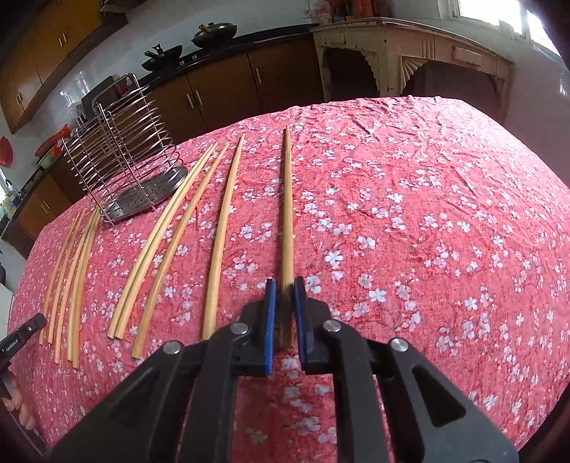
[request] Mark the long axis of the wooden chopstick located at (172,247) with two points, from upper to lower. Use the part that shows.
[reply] (228,143) and (135,358)
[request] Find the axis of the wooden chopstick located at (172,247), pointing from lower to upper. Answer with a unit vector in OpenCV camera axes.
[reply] (0.11, -0.78, 0.62)
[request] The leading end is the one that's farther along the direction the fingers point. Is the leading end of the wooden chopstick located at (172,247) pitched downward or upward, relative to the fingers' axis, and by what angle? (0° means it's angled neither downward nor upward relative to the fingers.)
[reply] 37 degrees up
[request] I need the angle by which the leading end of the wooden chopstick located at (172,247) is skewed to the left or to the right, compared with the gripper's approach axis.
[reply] 8 degrees right
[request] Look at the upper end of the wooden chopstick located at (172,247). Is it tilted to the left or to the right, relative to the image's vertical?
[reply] right
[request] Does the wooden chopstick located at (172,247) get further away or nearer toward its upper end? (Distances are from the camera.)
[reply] further away
